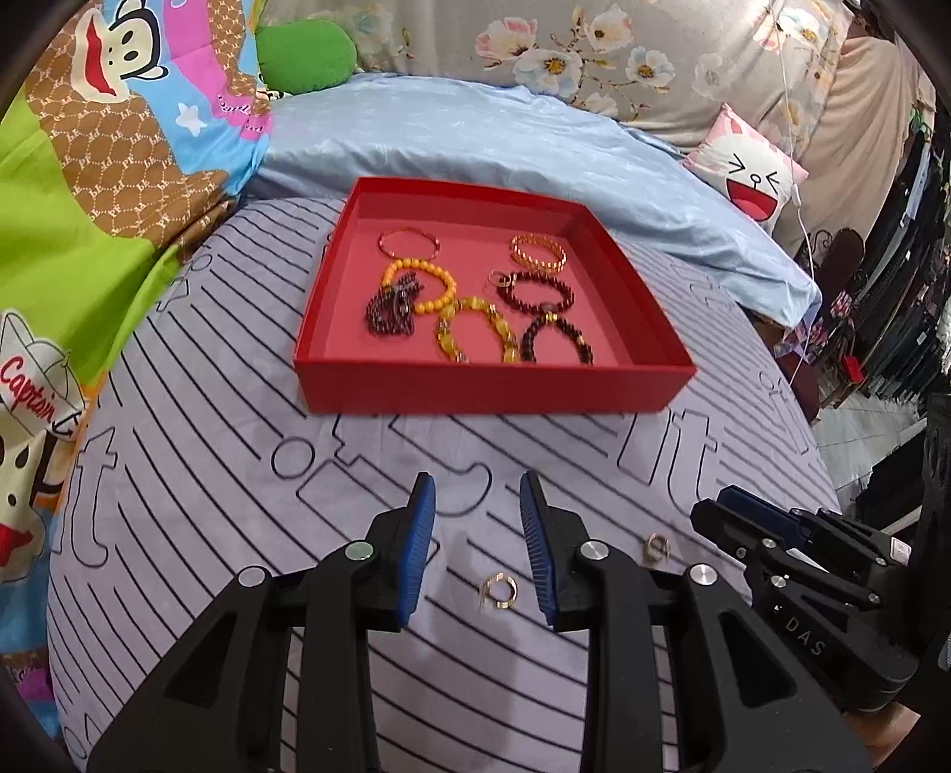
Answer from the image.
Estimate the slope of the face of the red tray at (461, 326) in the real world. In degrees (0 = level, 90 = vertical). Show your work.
Normal (right, down, forward): x=0.18, y=-0.59, z=-0.78
Up: x=0.18, y=-0.59, z=-0.79
Result: 0 degrees
